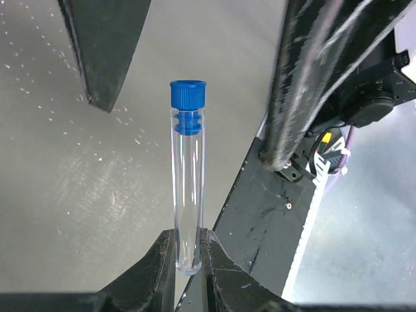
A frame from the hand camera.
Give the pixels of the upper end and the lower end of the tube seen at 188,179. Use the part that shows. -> 189,80 and 187,275
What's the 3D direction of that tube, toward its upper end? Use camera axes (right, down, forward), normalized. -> [0.03, -0.93, -0.38]
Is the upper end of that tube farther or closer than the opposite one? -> closer
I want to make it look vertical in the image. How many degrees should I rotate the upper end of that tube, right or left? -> turn it left by 1°
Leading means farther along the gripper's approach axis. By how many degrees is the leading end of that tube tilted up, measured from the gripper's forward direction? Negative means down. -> 70
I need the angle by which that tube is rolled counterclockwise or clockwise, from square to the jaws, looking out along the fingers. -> clockwise by 1°
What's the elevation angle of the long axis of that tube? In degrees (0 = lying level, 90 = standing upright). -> 34°
